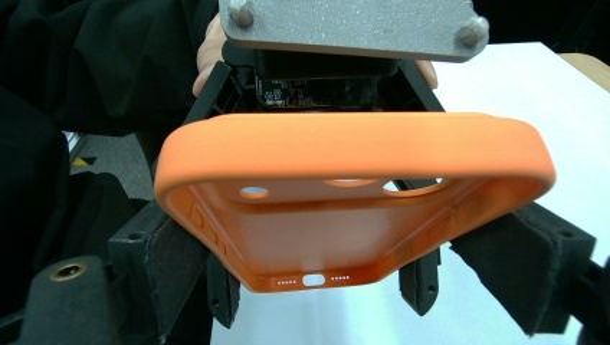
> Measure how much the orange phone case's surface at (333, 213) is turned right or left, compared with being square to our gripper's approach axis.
5 deg right
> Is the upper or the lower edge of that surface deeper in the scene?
the lower edge
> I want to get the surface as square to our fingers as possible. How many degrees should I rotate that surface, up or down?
turn it 44 deg up
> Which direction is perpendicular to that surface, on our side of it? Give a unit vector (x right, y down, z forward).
x=0.06, y=0.87, z=-0.48
